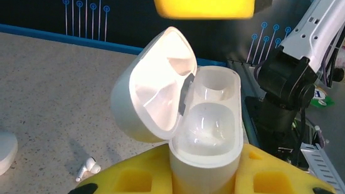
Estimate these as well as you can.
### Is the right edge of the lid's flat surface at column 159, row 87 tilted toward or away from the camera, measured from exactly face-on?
away from the camera

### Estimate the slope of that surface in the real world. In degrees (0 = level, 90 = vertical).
45 deg

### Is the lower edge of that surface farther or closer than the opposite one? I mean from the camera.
closer

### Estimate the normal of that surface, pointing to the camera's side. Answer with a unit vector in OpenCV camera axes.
x=0.78, y=-0.43, z=-0.47

